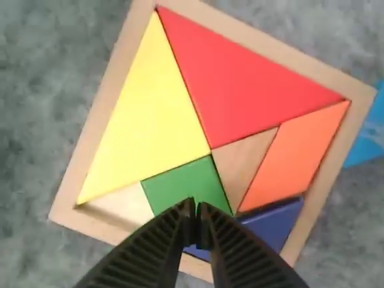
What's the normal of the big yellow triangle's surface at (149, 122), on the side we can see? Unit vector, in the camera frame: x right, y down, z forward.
(-0.04, 0.06, -1.00)
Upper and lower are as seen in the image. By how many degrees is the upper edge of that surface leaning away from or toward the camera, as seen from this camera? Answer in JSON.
{"direction": "none", "degrees": 0}
